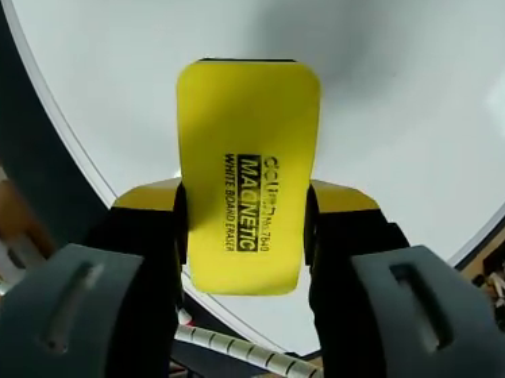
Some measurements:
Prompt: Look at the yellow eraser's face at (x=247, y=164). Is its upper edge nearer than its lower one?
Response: yes

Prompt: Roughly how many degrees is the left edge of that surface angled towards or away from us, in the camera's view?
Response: 1 degree away from us

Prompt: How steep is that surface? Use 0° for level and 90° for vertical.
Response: 5 degrees

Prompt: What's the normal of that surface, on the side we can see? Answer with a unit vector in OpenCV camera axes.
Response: (0.00, 0.43, -0.90)

